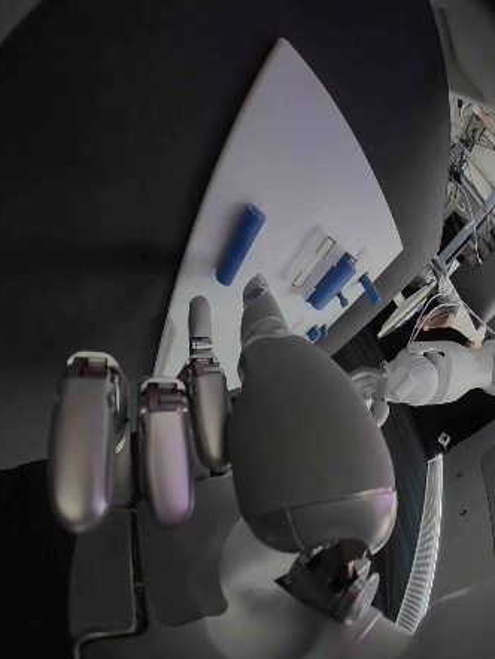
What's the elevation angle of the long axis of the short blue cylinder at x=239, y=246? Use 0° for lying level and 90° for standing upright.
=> 0°.
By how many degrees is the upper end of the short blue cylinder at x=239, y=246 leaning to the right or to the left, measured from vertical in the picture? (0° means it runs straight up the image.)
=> Right by 26°.
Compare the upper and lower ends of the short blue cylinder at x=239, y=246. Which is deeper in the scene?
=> Lower.
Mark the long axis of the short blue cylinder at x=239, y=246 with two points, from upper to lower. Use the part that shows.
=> x=258, y=209 and x=221, y=283
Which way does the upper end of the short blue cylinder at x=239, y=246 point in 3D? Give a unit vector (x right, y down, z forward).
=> (0.50, -0.60, -0.63)
